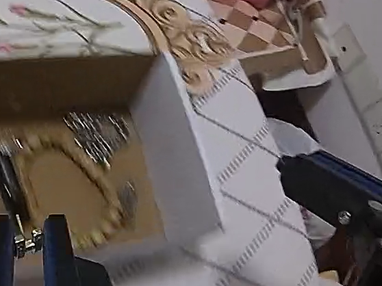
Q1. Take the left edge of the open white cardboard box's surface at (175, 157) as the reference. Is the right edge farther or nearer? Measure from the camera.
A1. Nearer.

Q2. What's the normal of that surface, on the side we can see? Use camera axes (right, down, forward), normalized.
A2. x=-0.83, y=0.12, z=-0.55

